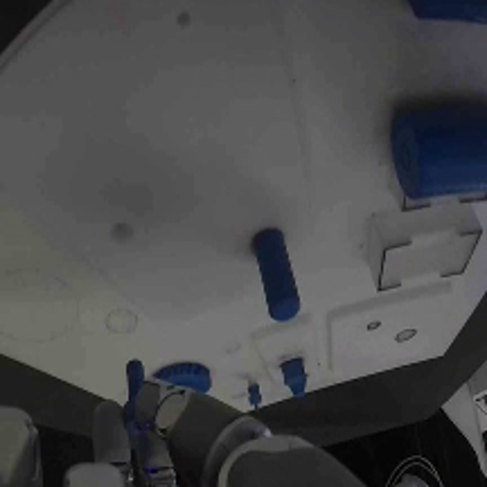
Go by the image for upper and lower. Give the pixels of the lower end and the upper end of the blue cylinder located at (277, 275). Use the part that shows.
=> (287, 320) and (266, 229)
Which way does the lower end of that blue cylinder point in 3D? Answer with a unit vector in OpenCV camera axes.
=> x=0.20, y=0.76, z=-0.62
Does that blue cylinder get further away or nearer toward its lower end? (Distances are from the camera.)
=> Nearer
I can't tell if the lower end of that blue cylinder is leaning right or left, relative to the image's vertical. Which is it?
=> Right
